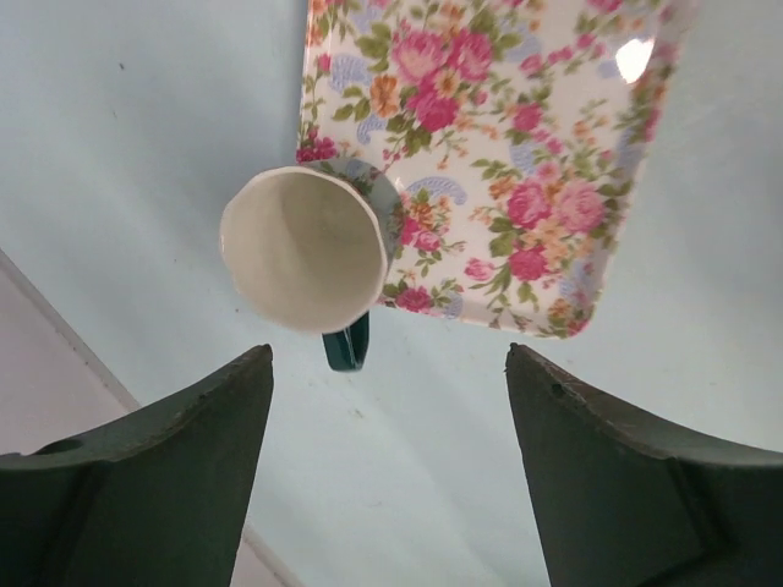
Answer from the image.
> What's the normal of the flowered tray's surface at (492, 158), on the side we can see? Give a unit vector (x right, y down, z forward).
(-0.15, 0.34, -0.93)
